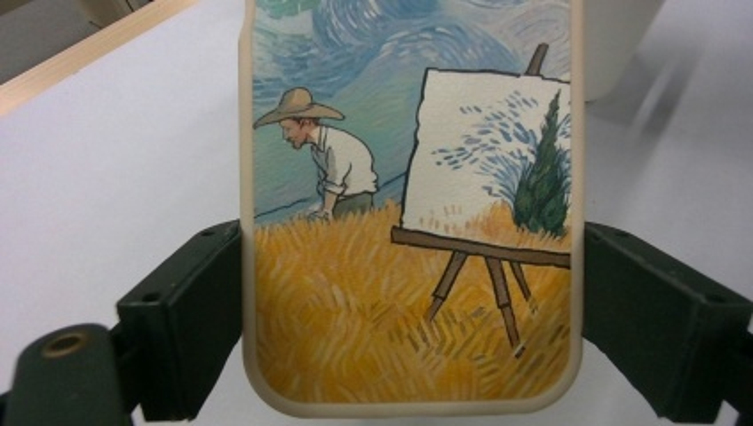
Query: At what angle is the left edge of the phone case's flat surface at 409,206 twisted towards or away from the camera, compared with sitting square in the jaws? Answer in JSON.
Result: {"direction": "away", "degrees": 1}
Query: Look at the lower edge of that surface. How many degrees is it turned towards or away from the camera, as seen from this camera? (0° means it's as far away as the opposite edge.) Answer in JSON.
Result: {"direction": "none", "degrees": 0}
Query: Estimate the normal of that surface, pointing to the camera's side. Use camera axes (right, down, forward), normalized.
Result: x=-0.01, y=0.01, z=-1.00
